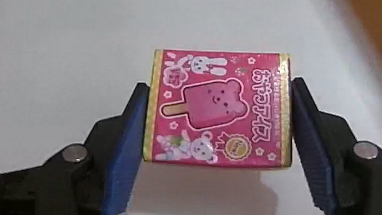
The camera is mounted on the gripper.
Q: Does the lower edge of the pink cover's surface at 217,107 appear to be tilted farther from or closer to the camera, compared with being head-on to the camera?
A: closer to the camera
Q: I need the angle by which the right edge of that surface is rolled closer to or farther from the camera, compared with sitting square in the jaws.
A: 3° closer to the camera
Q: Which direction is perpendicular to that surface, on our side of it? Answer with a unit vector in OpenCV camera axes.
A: x=-0.12, y=-0.28, z=-0.95
